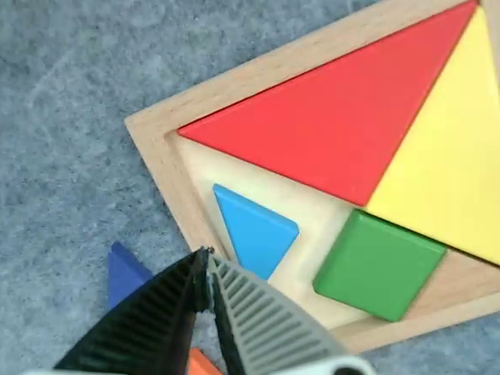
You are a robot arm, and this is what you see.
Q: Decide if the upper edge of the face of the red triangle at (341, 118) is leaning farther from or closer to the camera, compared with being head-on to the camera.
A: Closer
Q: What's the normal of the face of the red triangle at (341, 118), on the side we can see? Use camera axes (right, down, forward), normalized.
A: (0.02, 0.30, -0.95)
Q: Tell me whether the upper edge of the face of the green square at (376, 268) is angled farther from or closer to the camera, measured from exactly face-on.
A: Closer
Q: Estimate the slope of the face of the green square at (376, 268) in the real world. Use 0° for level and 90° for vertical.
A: 1 degree
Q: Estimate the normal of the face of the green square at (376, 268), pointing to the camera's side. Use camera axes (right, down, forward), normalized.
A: (0.01, 0.32, -0.95)
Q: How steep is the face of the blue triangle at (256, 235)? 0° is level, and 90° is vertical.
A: 1 degree
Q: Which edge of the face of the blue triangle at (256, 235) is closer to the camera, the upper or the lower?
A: Upper
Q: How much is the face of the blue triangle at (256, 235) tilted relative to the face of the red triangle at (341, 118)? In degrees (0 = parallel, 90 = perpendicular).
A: 2 degrees
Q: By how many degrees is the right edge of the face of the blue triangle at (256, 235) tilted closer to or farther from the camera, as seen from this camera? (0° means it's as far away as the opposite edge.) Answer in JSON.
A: {"direction": "farther", "degrees": 1}
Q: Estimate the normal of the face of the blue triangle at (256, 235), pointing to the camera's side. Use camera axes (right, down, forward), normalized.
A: (0.00, 0.34, -0.94)
